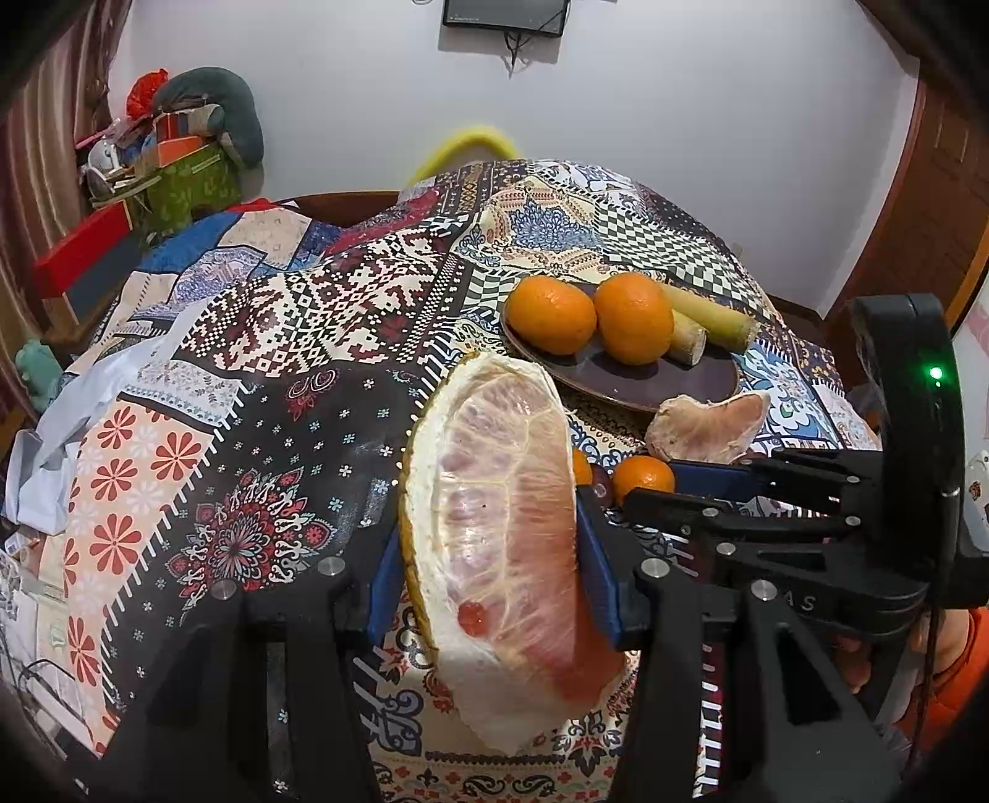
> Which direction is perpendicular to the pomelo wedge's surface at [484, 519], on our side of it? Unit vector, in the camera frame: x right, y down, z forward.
(0.33, -0.44, -0.84)
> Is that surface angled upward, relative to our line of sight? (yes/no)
yes
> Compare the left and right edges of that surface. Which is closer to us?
left
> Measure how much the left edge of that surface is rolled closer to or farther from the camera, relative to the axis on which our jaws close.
closer by 18°
